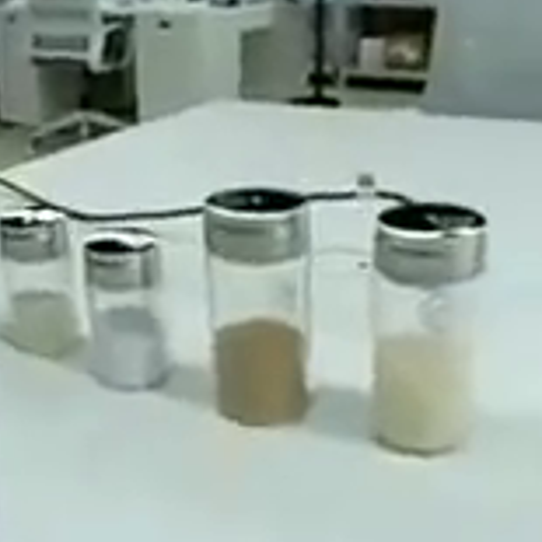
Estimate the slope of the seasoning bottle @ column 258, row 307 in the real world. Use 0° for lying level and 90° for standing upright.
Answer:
90°
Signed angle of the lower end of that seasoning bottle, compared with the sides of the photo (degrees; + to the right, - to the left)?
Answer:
2
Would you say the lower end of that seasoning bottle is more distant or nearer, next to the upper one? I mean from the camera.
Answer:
more distant
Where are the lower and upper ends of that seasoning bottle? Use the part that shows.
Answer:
column 264, row 424 and column 254, row 190
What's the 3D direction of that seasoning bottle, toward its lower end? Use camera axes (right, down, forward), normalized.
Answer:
(0.02, 0.92, 0.39)
